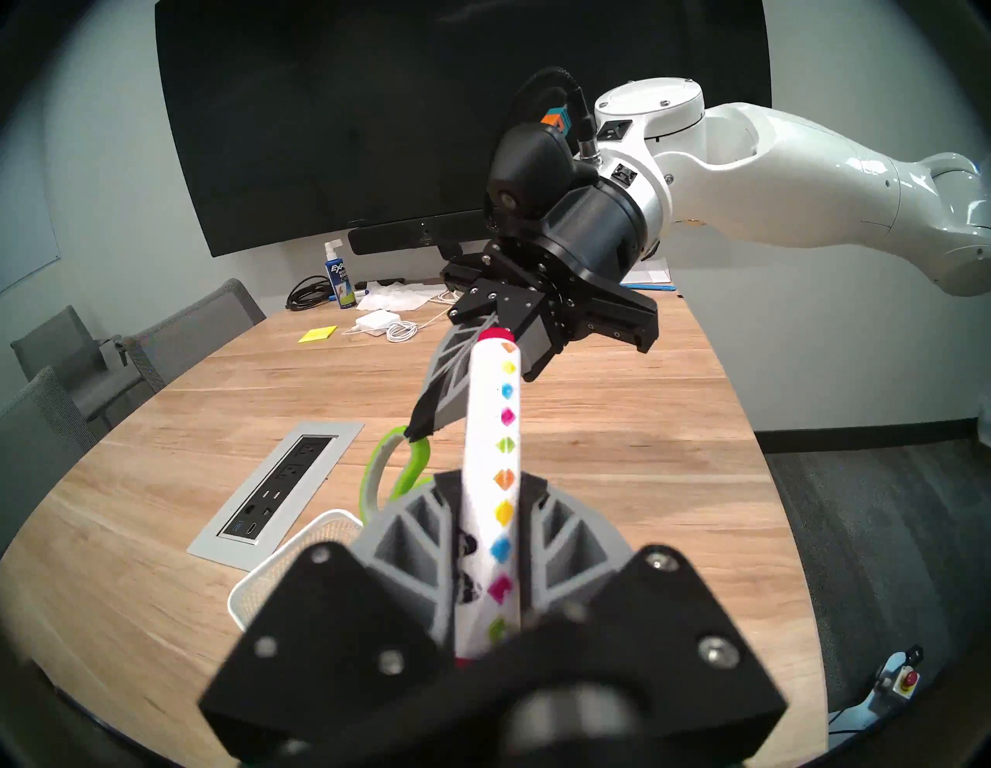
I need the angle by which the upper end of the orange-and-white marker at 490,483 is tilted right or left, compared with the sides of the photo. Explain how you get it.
Ends: upper 495,327; lower 486,660
Result: 2° right
